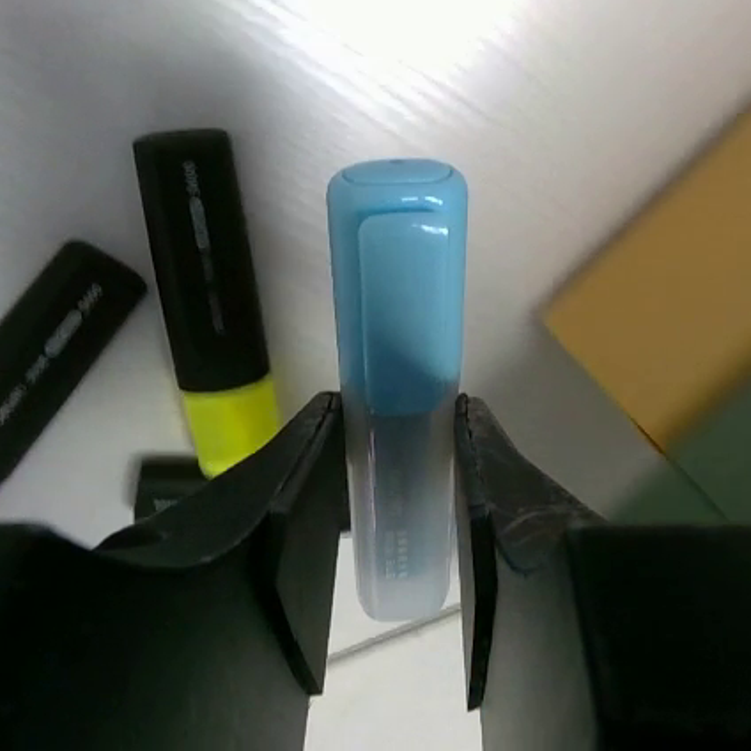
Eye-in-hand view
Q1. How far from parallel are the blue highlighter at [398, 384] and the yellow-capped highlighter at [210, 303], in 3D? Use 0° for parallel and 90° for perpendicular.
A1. 7 deg

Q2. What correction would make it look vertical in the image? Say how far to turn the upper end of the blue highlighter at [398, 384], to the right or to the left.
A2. turn it 1 deg right

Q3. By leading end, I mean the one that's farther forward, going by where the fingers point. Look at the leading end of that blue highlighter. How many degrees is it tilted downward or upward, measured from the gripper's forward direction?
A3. 74 deg up

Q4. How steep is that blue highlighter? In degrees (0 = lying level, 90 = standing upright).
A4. 4 deg

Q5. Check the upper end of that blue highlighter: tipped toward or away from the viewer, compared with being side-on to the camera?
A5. toward

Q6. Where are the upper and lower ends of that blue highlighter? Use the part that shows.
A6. [393, 160] and [404, 619]

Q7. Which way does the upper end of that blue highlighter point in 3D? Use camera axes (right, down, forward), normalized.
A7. x=-0.04, y=-0.78, z=-0.62

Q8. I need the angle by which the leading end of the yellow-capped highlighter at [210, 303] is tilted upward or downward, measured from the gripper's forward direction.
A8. 67 deg up

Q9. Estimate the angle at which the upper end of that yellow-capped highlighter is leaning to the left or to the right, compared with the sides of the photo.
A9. 10 deg left

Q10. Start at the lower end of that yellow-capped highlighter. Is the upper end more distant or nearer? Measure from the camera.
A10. nearer

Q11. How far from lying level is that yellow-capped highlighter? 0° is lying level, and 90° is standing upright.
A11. 3 deg

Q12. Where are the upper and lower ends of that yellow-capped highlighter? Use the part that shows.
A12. [180, 131] and [240, 469]

